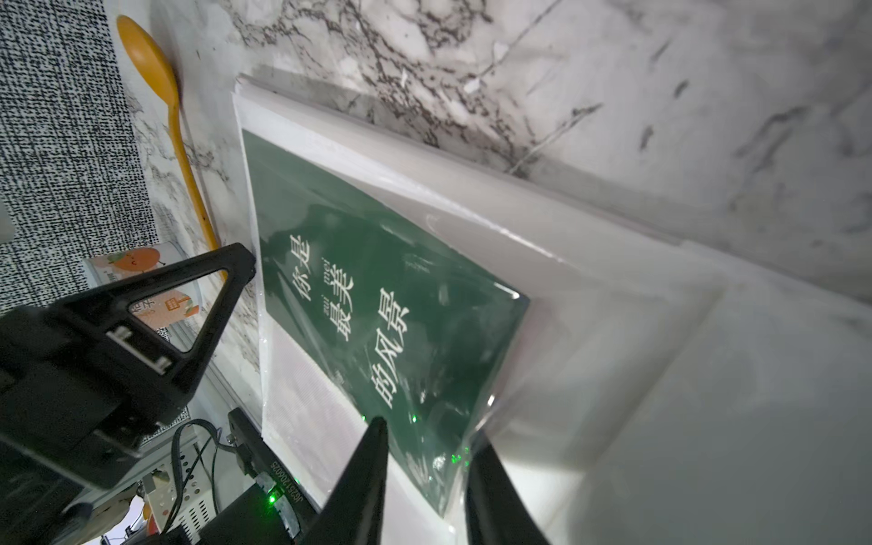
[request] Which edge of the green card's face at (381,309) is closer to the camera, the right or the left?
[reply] the right edge
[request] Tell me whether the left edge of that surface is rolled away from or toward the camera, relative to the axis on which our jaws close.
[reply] away from the camera
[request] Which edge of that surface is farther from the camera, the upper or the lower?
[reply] the lower edge
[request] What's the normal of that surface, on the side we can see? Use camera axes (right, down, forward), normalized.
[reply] x=-0.56, y=0.28, z=-0.78
